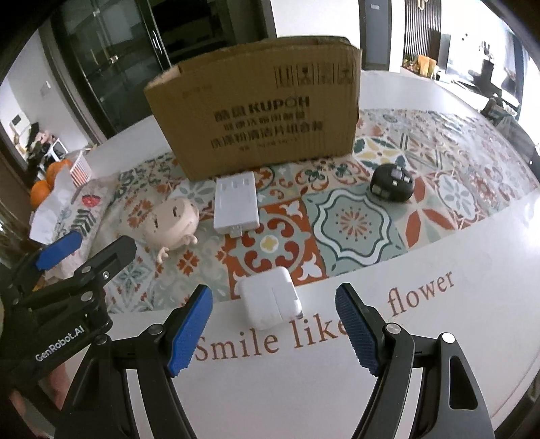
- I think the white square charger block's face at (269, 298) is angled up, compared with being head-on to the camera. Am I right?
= Yep.
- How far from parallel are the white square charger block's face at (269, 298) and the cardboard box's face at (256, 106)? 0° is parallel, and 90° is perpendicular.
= 89 degrees.
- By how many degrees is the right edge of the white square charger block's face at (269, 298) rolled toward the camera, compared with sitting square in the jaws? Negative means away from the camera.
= 8
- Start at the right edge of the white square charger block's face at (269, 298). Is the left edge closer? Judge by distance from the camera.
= Nope.
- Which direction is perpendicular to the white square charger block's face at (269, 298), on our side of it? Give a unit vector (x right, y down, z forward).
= [-0.15, -0.55, -0.82]
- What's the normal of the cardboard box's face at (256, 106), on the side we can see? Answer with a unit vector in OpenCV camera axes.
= [0.10, 0.82, -0.56]
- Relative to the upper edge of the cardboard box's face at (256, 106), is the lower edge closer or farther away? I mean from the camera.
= Farther away.
